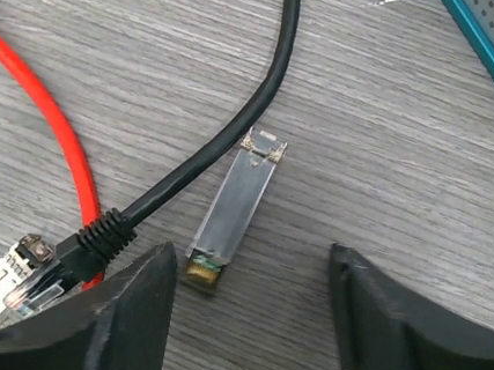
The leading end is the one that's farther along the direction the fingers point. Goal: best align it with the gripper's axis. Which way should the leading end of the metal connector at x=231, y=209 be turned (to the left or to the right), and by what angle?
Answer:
Turn it 28 degrees left
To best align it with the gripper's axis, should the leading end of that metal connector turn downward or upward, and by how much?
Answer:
Turn it 25 degrees down
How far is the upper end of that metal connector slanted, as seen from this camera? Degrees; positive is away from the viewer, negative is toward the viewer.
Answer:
12
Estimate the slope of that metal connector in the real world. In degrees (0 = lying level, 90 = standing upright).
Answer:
4 degrees
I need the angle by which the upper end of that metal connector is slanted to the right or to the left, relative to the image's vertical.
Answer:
27 degrees right
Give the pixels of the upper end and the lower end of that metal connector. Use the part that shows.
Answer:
x=271, y=134 and x=192, y=286
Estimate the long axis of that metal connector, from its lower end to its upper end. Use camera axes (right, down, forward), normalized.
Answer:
(0.44, -0.86, 0.26)
